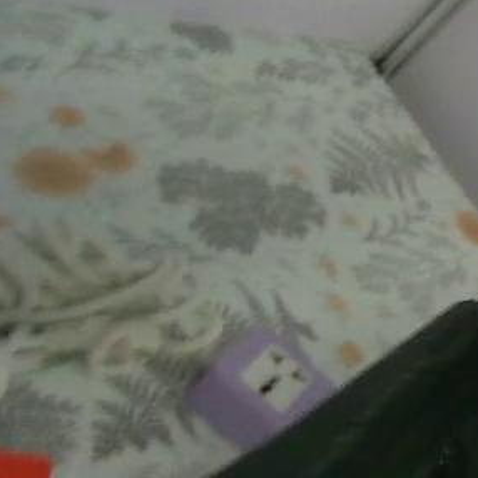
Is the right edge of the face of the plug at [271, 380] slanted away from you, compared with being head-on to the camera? yes
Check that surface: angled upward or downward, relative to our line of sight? up
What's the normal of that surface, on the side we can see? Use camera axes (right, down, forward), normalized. x=0.48, y=-0.57, z=-0.66
